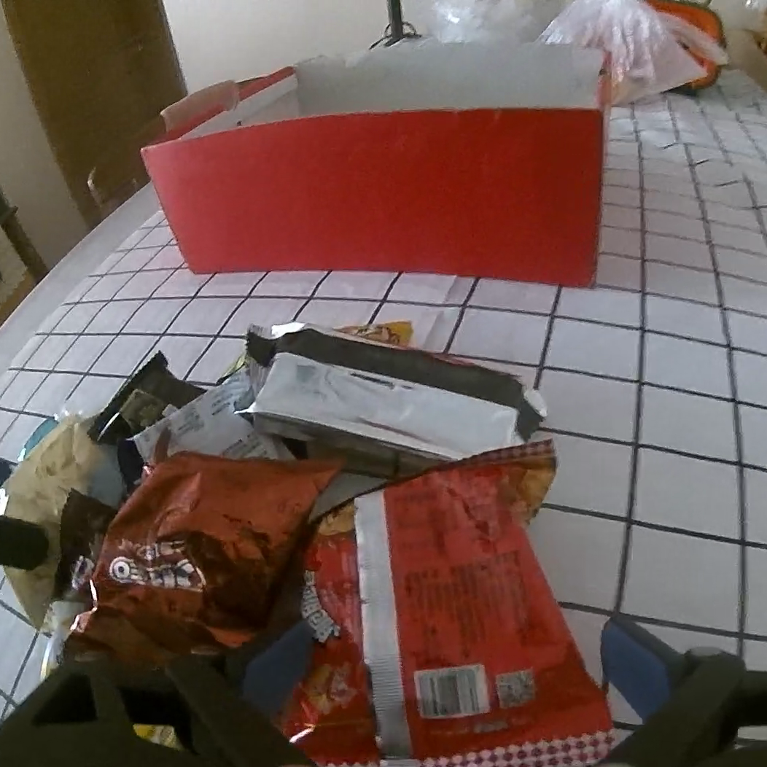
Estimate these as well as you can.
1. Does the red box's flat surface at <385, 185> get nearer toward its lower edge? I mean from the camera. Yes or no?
No
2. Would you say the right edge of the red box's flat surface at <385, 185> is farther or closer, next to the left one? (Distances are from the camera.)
Closer
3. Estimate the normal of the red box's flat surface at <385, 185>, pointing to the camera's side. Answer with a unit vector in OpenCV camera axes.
[-0.31, 0.75, -0.58]
